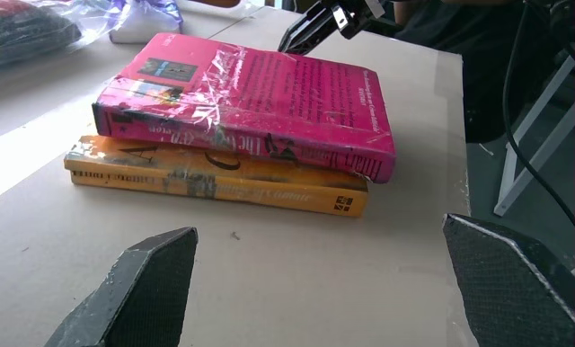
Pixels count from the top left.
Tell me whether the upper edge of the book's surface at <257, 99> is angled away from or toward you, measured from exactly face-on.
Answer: away
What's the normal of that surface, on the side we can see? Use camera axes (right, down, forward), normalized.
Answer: [0.15, -0.77, -0.62]
